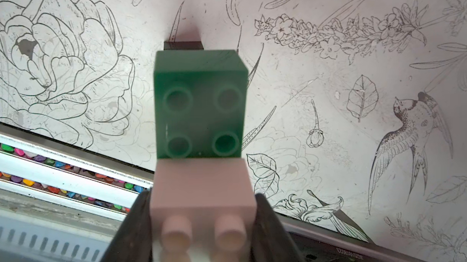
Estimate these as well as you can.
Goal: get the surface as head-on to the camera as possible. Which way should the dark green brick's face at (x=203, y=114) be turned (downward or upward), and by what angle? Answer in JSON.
{"turn": "up", "degrees": 29}

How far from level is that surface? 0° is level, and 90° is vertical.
3°

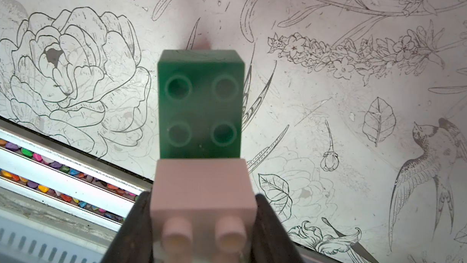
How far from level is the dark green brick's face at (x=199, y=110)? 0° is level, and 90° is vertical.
5°

